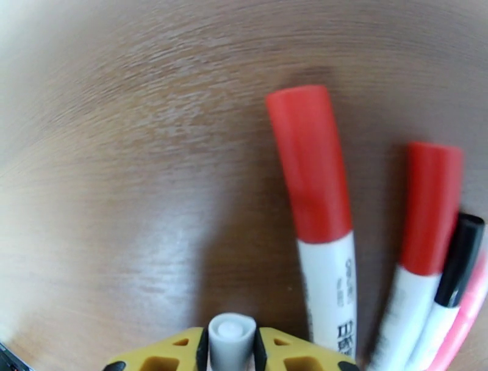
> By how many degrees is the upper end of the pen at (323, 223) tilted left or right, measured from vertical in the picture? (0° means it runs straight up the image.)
7° left
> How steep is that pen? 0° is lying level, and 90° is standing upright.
0°
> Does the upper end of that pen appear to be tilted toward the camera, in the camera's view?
yes
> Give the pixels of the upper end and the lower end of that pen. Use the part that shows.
(297, 86) and (331, 360)
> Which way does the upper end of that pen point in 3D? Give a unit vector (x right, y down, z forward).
x=-0.21, y=-0.97, z=-0.14
